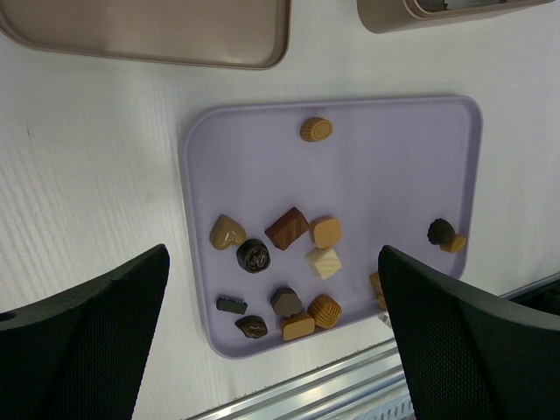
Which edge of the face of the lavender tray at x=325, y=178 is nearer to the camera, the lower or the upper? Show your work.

Normal (right, down, forward): (0.39, 0.25, -0.89)
Result: upper

